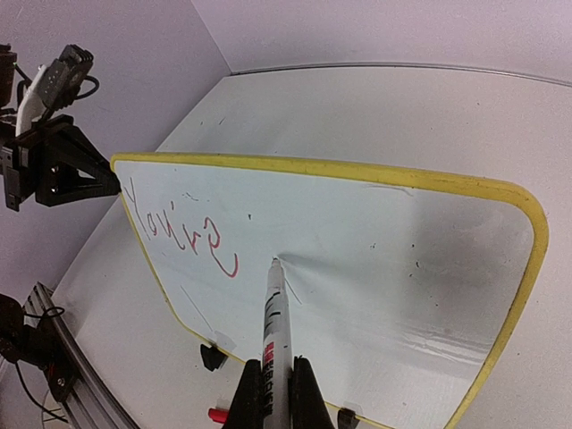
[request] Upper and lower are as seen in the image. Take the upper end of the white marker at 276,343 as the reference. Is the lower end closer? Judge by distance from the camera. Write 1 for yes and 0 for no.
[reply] 1
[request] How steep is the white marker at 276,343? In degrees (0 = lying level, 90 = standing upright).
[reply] 30 degrees.
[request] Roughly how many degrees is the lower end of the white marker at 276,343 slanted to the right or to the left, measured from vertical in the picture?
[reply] 0 degrees.
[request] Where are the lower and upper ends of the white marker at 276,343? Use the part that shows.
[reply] 277,428 and 276,258
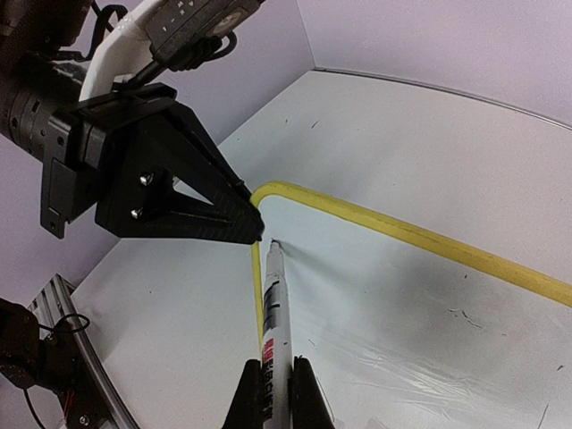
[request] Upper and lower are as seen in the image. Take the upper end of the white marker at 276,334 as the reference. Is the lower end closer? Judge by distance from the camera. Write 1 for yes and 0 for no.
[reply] 1
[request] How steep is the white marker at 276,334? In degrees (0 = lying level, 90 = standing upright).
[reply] 21 degrees.
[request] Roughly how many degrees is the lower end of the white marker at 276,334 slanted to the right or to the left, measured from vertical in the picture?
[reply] Right by 1 degree.
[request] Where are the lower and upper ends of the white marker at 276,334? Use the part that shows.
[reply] 278,428 and 275,240
